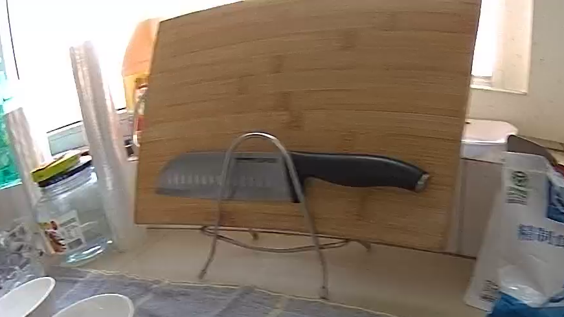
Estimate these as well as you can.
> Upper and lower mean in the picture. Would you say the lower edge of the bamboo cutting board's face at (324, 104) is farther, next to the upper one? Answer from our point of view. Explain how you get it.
Normal (right, down, forward): [-0.51, -0.13, -0.85]
Result: No.
